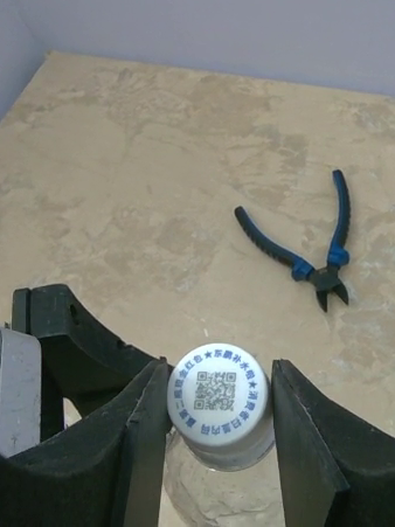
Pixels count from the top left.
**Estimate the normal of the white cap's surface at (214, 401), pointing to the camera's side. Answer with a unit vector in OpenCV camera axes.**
x=-0.25, y=-0.47, z=-0.85

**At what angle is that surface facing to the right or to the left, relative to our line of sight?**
13 deg left

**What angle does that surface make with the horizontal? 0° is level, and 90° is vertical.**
3 deg

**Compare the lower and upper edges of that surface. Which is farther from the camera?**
upper

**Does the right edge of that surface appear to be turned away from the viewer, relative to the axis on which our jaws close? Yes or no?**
no

